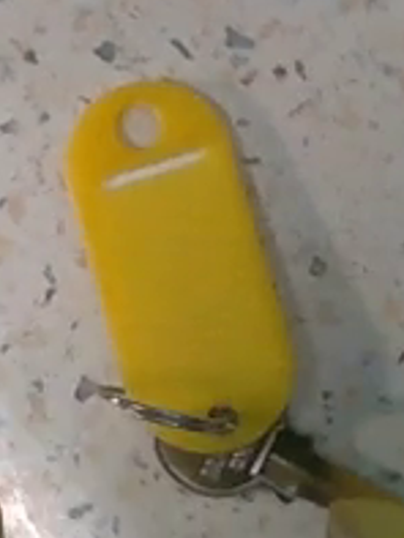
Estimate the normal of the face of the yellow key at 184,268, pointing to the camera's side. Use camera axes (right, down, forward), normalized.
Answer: (-0.15, -0.01, -0.99)
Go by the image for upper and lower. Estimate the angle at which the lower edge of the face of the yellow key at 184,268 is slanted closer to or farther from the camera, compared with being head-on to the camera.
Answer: 0°.
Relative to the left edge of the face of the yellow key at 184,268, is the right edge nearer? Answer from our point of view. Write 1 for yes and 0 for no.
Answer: 1
